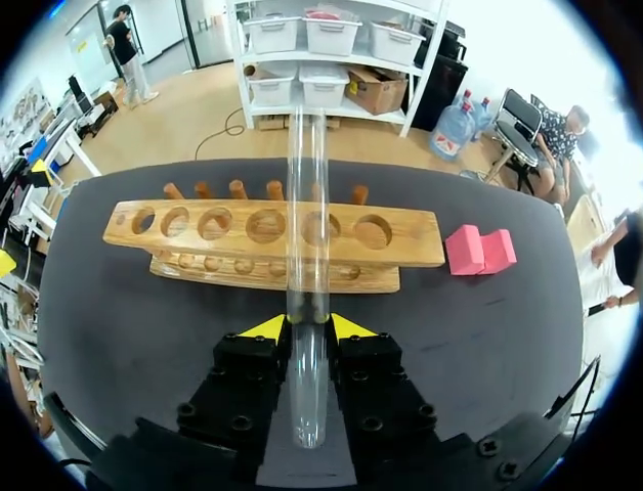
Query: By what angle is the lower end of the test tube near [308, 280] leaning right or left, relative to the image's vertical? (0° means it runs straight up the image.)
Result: Right by 1 degree.
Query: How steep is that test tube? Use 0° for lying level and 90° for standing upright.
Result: 19 degrees.
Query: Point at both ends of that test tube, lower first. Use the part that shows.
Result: [312, 448] and [307, 107]
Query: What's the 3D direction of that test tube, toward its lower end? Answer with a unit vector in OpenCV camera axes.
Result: (0.01, 1.00, -0.06)
